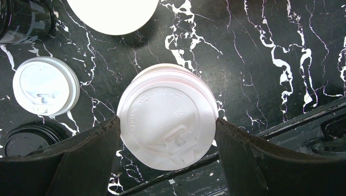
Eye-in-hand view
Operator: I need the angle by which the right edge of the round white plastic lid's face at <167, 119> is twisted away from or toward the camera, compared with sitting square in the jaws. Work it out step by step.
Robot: Normal (right, down, forward): (-0.01, 0.26, -0.97)
Line between the fingertips: (1.00, 0.00, 0.02)
Result: toward the camera by 1°
